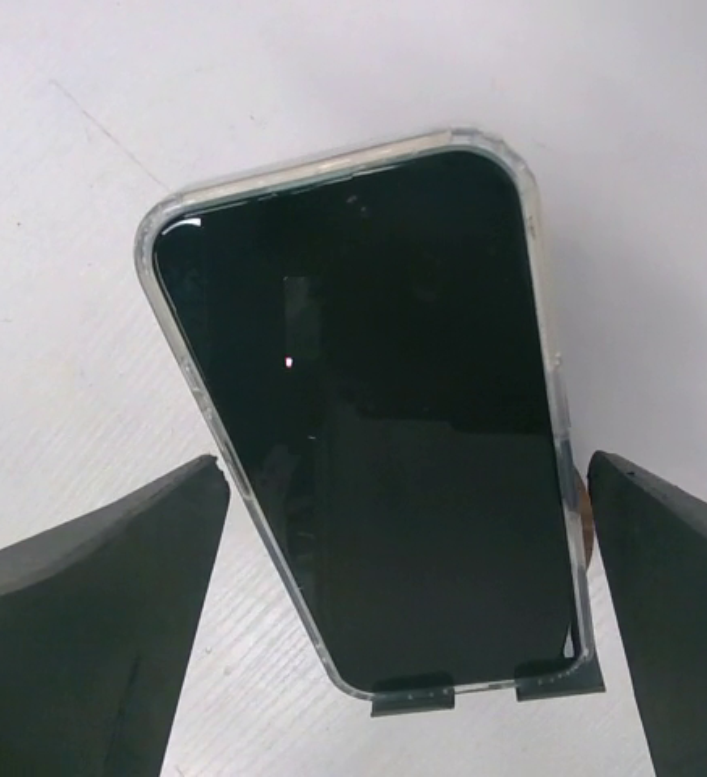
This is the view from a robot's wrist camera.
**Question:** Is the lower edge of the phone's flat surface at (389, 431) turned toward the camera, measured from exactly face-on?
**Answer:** No

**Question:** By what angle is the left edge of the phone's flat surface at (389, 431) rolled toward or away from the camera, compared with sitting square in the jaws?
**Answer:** Away by 2°

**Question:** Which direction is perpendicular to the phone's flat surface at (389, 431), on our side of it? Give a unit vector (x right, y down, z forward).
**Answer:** (-0.11, 0.51, -0.85)

